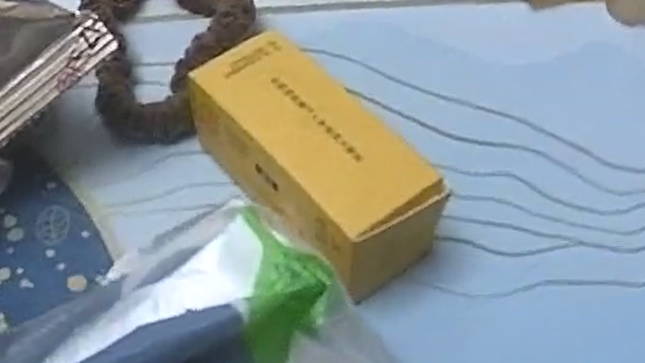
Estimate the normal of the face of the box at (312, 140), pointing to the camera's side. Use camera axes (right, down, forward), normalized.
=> [0.00, -0.59, -0.81]
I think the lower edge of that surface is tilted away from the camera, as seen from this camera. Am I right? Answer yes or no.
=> no
